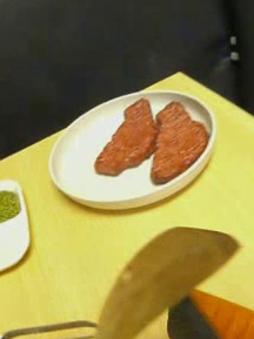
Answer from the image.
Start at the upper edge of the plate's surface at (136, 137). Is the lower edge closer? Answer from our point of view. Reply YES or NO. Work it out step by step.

Normal (right, down, forward): (-0.38, -0.62, -0.68)
Result: YES

